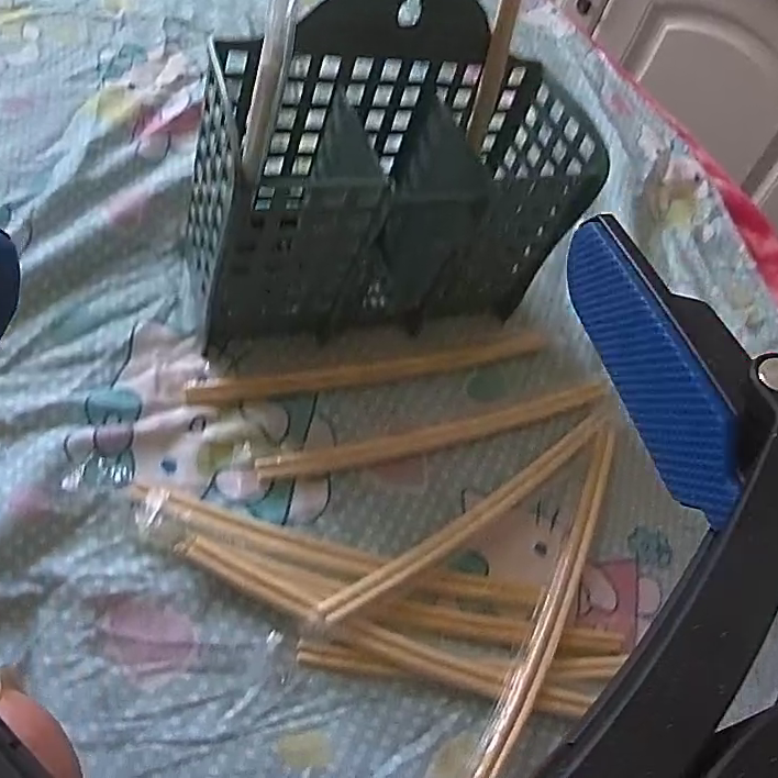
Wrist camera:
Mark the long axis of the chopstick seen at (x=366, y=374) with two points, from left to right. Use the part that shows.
(x=182, y=393) and (x=547, y=338)
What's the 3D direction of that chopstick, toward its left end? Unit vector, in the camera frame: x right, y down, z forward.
x=-0.88, y=0.14, z=-0.45
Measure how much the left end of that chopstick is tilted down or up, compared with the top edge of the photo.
8 degrees down
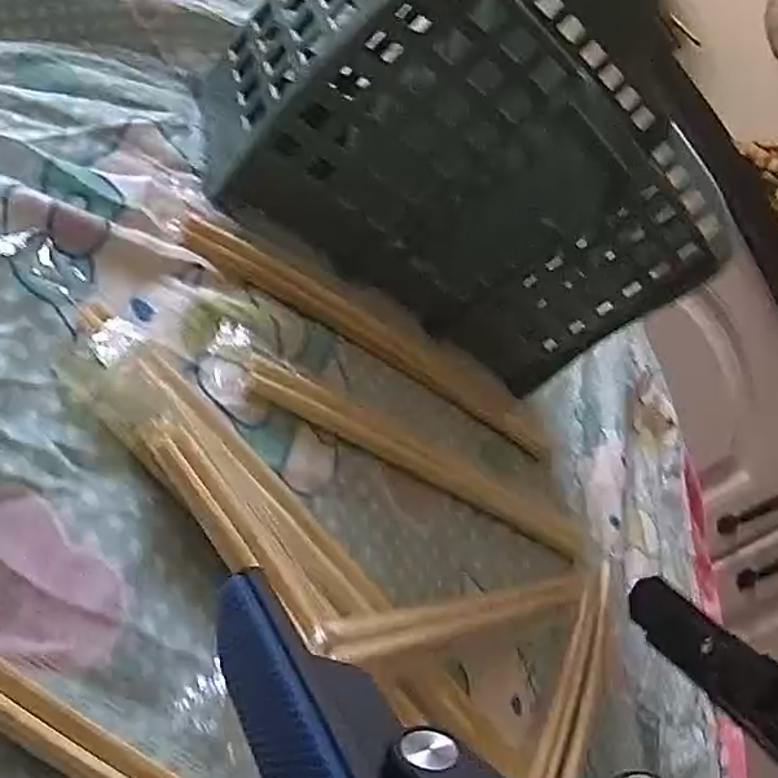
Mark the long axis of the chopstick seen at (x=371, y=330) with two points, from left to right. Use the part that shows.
(x=181, y=228) and (x=553, y=441)
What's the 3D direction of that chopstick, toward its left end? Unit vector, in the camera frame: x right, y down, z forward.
x=-0.61, y=-0.30, z=-0.73
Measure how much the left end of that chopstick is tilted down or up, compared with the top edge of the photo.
30 degrees up
